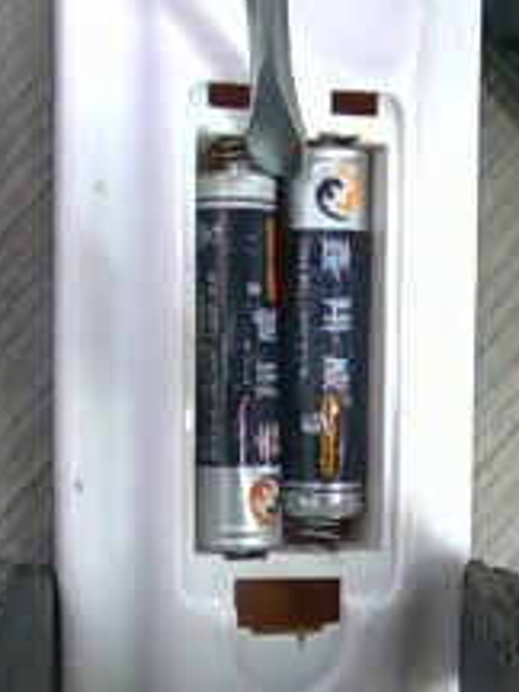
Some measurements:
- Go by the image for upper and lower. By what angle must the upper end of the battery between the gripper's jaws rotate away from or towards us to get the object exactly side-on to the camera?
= Turn it away from us by 3 deg
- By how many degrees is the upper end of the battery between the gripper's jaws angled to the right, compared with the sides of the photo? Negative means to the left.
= -1
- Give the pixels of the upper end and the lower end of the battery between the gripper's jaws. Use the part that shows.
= (233,142) and (243,555)
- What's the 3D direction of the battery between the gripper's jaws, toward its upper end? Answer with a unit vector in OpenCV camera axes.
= x=-0.02, y=-1.00, z=-0.04
